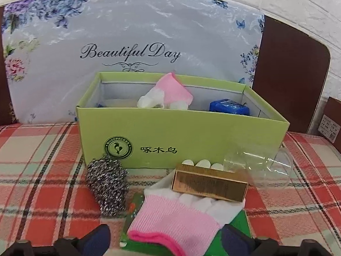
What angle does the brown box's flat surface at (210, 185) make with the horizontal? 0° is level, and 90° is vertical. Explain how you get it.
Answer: Normal (right, down, forward): (-0.08, -0.02, -1.00)
Up: (0.12, -0.87, -0.48)
Result: 61 deg.
